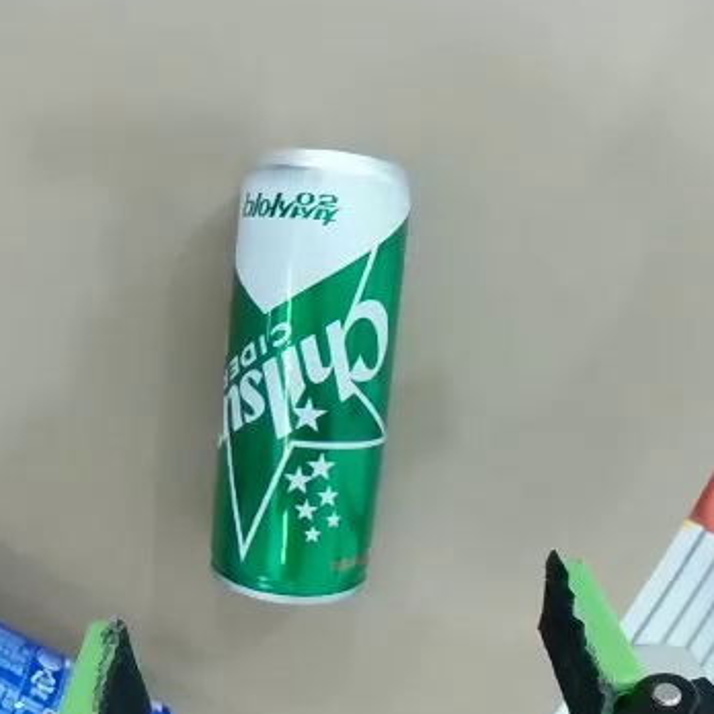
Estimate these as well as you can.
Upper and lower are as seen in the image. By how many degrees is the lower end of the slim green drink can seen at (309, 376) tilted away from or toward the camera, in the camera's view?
Away by 7°.
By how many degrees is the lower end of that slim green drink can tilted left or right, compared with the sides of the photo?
Left by 6°.
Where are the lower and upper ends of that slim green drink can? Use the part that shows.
(283, 602) and (334, 151)
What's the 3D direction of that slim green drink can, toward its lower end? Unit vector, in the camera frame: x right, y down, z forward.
(-0.12, 0.99, 0.07)
